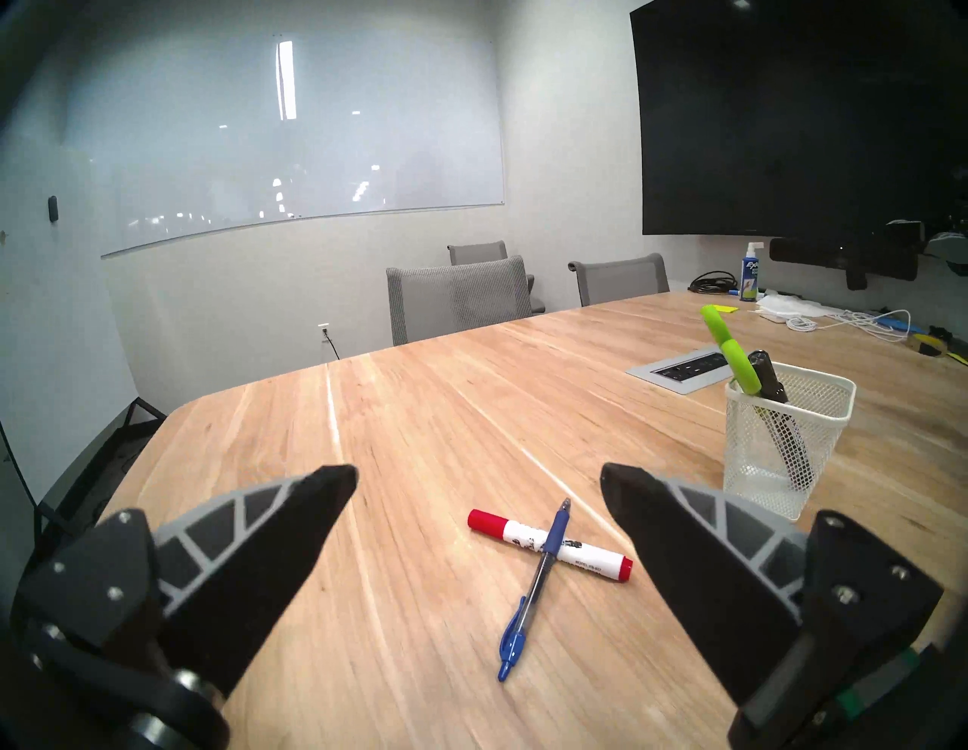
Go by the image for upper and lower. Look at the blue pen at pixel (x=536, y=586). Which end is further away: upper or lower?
Upper
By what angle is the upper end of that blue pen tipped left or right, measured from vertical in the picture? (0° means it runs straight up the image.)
22° right
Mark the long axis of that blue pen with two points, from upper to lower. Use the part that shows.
(x=569, y=499) and (x=496, y=679)
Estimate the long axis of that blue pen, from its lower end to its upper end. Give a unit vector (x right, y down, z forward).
x=0.44, y=-0.54, z=0.72
